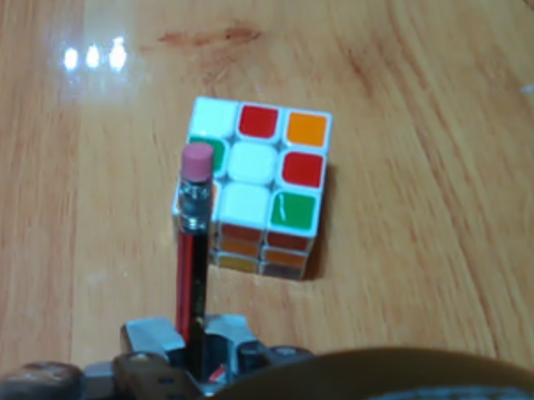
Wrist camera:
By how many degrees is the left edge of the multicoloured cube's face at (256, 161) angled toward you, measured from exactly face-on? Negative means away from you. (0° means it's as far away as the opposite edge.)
4
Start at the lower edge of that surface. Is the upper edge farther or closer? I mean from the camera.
Farther
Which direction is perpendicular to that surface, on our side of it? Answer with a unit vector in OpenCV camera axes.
(0.08, -0.40, -0.91)
